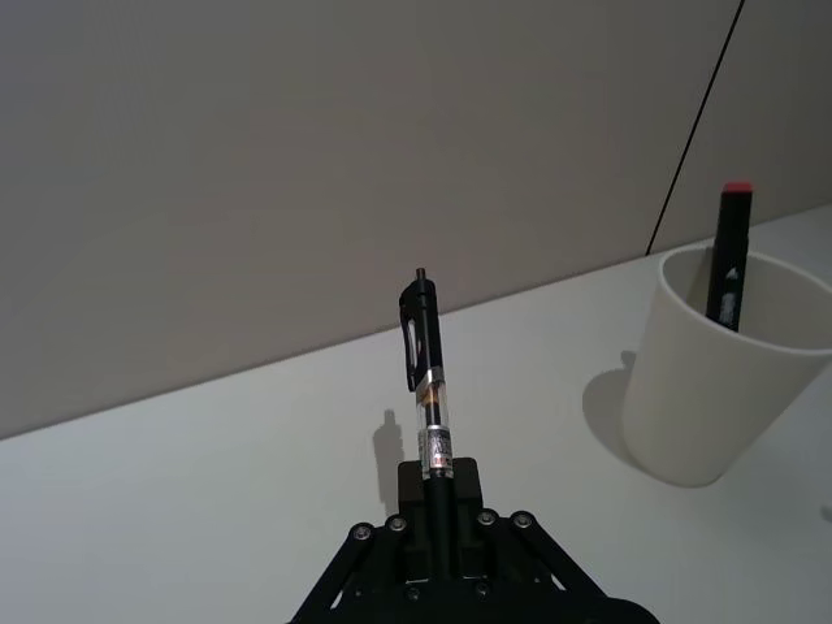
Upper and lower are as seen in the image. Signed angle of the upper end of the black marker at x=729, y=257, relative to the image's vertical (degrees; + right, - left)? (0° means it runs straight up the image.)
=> 7
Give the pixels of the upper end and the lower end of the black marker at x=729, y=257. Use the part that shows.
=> x=738, y=182 and x=721, y=329
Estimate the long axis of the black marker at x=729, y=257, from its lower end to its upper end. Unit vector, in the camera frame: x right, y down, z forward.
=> [0.05, -0.99, -0.12]
